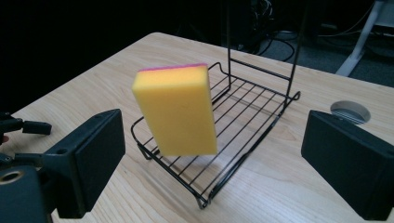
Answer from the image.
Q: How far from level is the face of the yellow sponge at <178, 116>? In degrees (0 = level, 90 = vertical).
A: 89 degrees
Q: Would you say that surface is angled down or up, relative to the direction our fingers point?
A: down
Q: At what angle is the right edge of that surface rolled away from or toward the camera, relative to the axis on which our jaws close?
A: 4 degrees toward the camera
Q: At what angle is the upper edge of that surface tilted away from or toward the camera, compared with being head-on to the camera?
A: 46 degrees toward the camera
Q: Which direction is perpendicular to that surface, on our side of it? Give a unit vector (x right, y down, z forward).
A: (-0.07, 0.70, -0.72)
